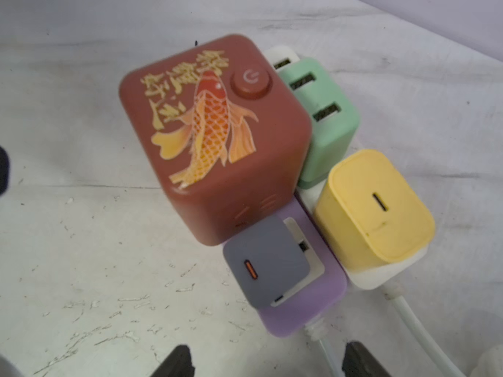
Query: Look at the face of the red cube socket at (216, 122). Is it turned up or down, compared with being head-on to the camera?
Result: Up.
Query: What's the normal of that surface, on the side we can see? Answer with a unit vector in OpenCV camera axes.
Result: x=0.00, y=-0.46, z=-0.89
